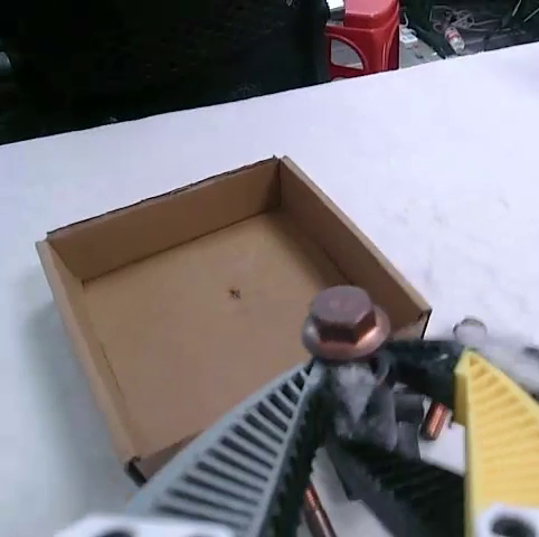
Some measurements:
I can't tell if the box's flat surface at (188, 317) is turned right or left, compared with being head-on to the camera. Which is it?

left

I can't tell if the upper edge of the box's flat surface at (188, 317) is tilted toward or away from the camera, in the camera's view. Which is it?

away

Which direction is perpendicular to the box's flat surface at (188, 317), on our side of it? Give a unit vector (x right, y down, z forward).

x=-0.09, y=-0.65, z=-0.75

